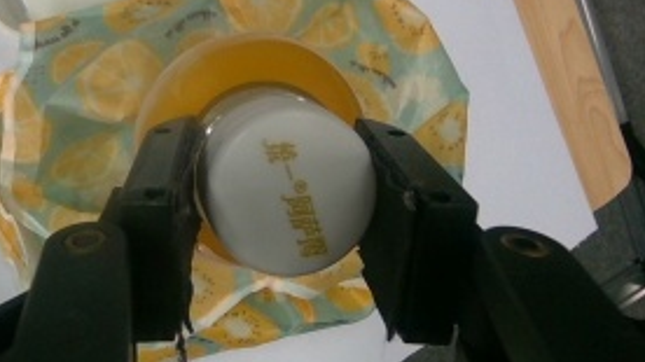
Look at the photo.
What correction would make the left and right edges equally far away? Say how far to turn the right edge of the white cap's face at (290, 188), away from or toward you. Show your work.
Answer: Normal (right, down, forward): (0.25, 0.13, -0.96)
Result: turn it 11° toward me
